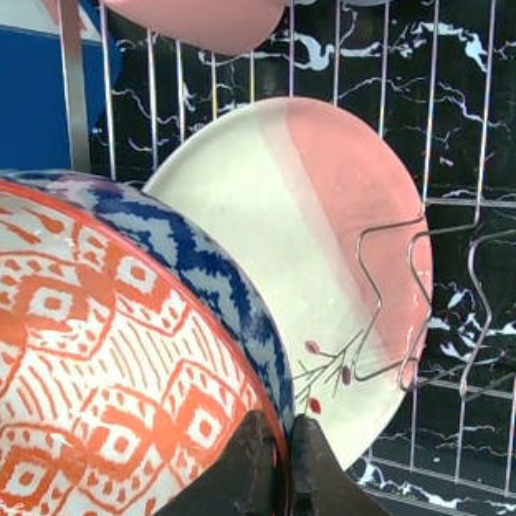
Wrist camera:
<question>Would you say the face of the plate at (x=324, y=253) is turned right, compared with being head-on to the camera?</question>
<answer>Yes.</answer>
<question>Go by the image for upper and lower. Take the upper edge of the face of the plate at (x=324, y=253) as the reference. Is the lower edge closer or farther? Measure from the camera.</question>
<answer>Farther.</answer>
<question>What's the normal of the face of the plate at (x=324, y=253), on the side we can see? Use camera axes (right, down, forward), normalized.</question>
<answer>x=0.55, y=0.18, z=-0.82</answer>
